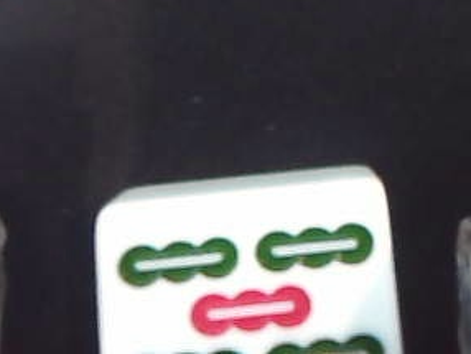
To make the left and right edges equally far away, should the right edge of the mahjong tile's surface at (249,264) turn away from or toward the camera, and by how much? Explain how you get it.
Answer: Normal (right, down, forward): x=-0.06, y=0.15, z=-0.99
Result: Turn it away from the camera by 2°.
